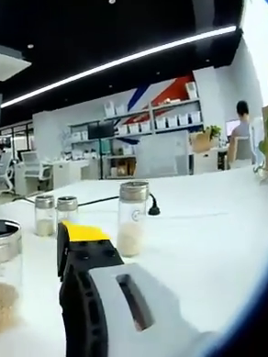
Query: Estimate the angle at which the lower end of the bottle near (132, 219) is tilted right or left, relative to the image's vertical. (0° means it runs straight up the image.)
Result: left by 7 deg
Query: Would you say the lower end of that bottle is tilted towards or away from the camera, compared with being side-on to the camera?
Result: away
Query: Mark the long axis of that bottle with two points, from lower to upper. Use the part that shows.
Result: (126, 256) and (135, 181)
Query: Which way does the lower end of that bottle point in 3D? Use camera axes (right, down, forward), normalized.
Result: x=0.02, y=0.98, z=0.19
